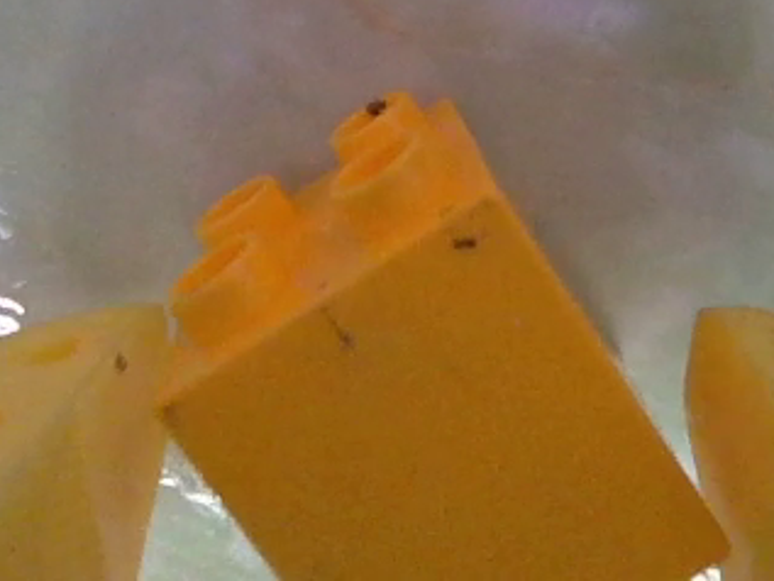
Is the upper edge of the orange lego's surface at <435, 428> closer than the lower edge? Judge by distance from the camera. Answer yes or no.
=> Yes.
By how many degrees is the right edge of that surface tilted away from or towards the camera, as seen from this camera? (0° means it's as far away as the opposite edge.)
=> Away from the camera by 6 degrees.
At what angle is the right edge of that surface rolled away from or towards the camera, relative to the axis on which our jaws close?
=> Away from the camera by 5 degrees.
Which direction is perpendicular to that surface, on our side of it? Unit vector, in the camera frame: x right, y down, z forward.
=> x=0.04, y=0.39, z=-0.92
